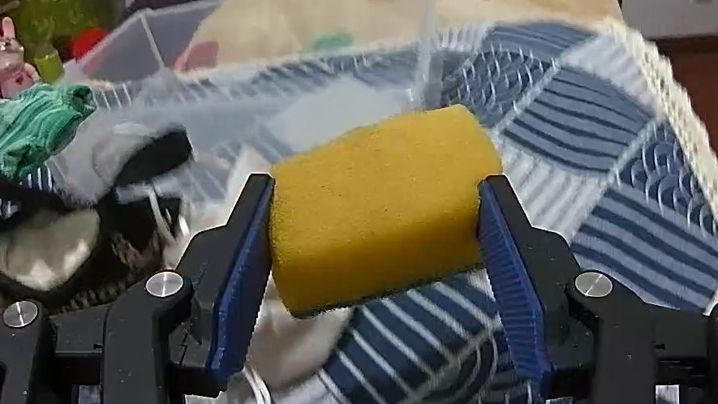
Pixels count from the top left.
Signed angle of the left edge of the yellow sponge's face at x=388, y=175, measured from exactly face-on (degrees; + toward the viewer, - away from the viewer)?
-4
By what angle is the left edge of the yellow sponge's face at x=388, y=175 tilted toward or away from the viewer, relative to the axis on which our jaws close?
away by 4°
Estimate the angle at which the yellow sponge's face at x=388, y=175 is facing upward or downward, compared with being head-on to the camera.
up by 42°
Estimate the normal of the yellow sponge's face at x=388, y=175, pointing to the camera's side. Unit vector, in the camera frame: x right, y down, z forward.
x=-0.09, y=-0.63, z=-0.77
